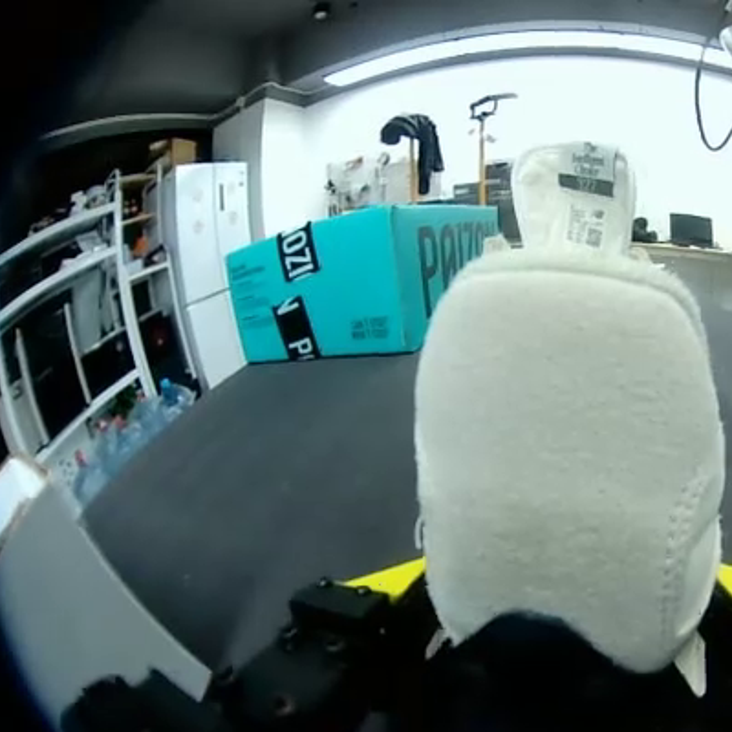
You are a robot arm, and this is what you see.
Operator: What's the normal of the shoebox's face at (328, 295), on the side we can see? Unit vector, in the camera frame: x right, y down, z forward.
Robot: x=-0.50, y=0.39, z=-0.77
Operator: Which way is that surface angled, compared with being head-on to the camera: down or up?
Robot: Down
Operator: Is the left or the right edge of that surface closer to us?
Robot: The right edge
